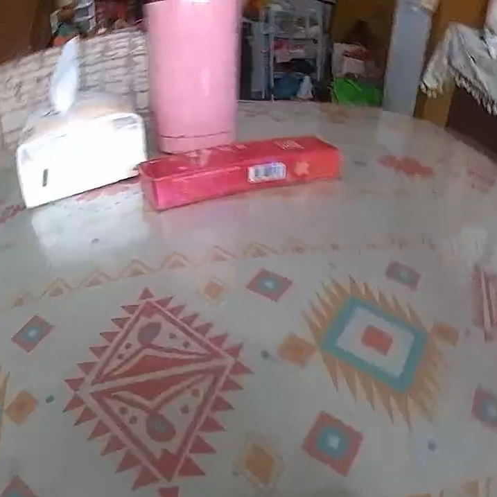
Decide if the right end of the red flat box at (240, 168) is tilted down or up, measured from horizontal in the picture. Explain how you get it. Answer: Ends: right (340, 156); left (142, 191)
Result: up
